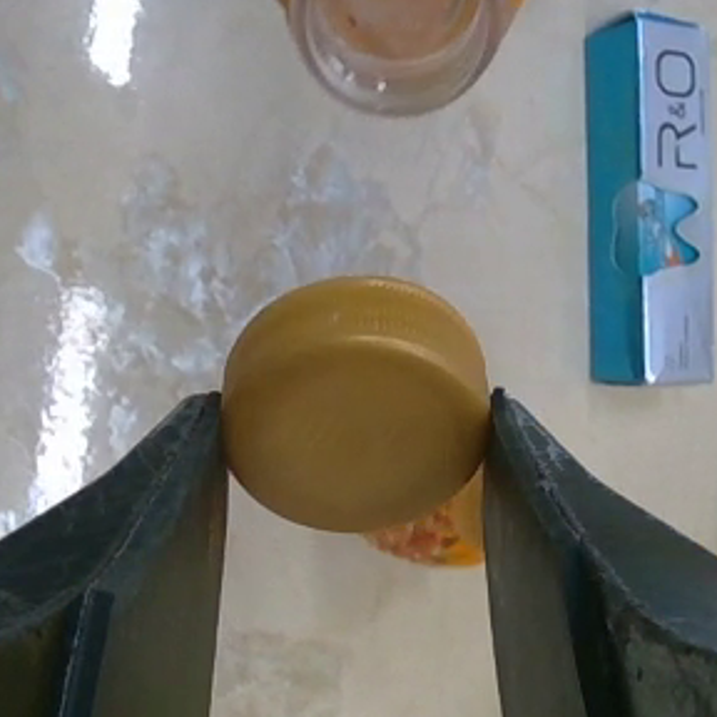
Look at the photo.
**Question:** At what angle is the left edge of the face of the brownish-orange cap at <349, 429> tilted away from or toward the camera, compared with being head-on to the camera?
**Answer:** 0°.

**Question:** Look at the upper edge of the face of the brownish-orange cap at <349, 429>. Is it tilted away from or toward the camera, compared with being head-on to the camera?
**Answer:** Toward.

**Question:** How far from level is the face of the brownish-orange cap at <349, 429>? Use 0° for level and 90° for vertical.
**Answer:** 37°.

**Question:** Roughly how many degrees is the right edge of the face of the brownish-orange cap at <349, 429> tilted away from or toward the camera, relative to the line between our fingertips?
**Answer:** Away by 1°.

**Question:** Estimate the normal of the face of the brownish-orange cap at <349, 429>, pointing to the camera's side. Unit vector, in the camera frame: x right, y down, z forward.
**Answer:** [0.01, 0.50, -0.86]

